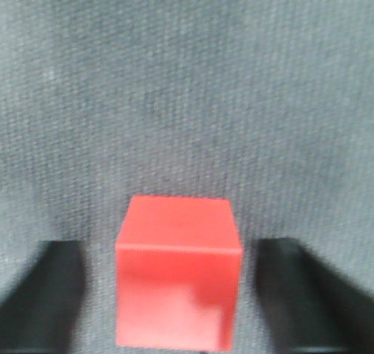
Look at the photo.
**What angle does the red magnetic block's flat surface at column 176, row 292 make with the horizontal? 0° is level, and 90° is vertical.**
1°.

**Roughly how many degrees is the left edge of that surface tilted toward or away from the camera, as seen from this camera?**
3° away from the camera.

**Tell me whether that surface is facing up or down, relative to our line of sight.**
Down.

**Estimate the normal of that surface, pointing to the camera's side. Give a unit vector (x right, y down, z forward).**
x=-0.01, y=0.34, z=-0.94

